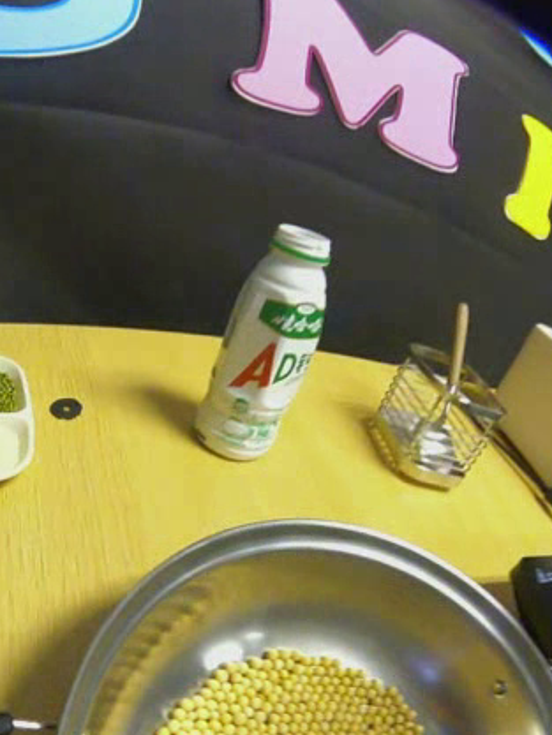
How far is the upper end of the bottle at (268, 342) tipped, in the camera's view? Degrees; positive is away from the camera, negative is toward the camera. -18
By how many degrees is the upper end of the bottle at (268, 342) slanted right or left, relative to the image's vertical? Right by 19°.
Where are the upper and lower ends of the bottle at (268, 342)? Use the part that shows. (304, 228) and (224, 456)
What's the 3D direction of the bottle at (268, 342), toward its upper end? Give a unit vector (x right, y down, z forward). (0.34, -0.88, -0.33)
